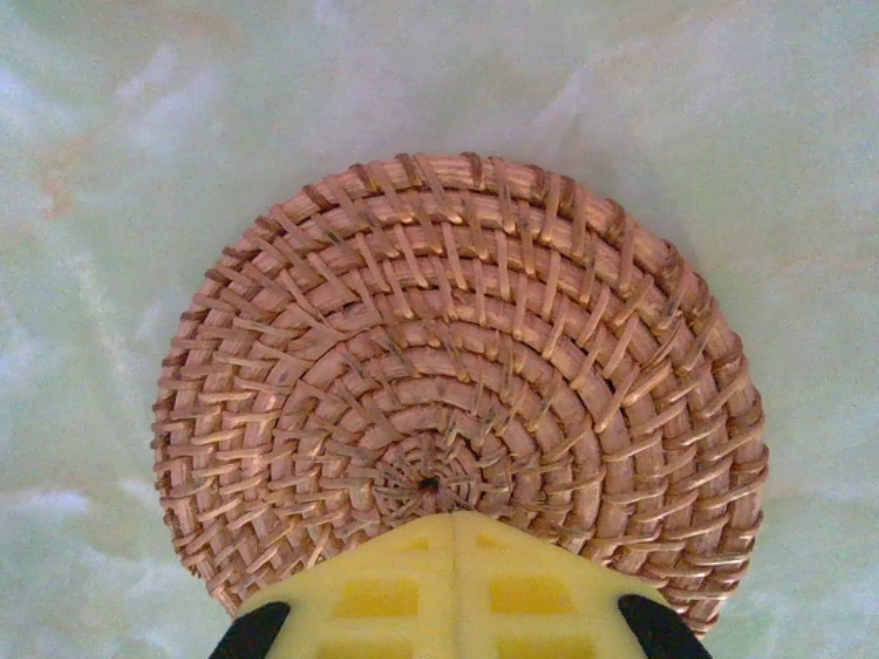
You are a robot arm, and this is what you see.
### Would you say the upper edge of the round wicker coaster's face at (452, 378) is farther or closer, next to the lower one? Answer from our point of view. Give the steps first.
Normal (right, down, forward): x=-0.16, y=0.20, z=-0.97
Result: closer

